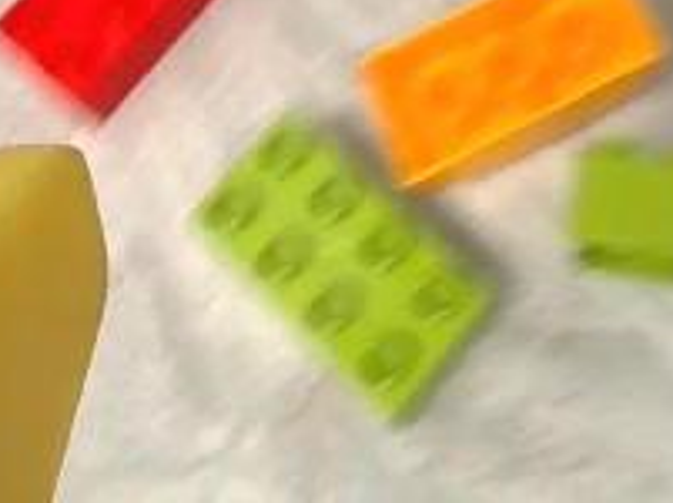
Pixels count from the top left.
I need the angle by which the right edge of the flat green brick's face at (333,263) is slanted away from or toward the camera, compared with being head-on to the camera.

15 deg toward the camera

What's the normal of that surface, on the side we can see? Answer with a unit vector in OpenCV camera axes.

(-0.25, -0.20, -0.95)

